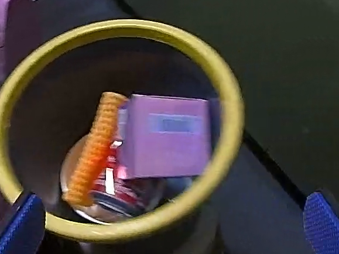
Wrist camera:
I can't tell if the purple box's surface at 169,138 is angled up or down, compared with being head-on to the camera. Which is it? up
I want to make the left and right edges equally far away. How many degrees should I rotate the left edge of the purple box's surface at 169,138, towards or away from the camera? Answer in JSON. {"turn": "away", "degrees": 19}
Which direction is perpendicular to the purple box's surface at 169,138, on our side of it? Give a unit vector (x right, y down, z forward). x=0.33, y=-0.17, z=-0.93
